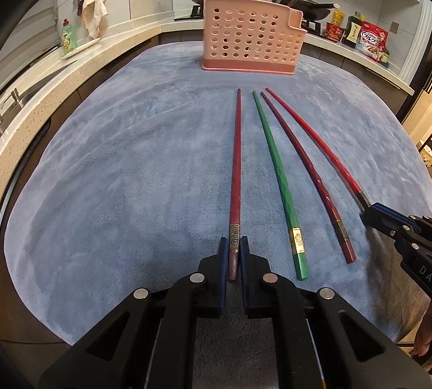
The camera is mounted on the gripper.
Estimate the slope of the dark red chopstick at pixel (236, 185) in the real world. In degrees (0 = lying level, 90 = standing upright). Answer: 0 deg.
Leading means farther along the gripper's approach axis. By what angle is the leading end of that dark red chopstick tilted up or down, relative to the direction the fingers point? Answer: Up by 45 deg.
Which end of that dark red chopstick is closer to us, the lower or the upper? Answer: Lower.
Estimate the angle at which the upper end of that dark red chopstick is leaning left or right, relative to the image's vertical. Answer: Right by 2 deg.
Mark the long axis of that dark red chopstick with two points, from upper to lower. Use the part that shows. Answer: (239, 88) and (232, 282)
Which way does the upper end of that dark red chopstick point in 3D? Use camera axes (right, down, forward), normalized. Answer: x=0.08, y=-0.87, z=0.49
